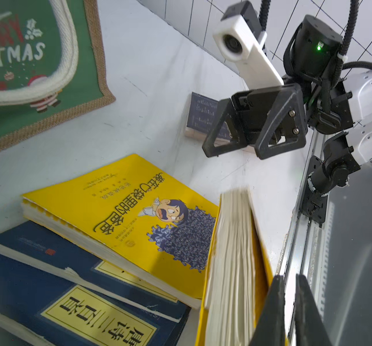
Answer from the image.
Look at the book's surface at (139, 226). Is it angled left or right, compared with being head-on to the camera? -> Right
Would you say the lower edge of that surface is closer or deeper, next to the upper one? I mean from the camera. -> Closer
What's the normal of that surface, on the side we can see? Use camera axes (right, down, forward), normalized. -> x=0.32, y=-0.69, z=-0.65
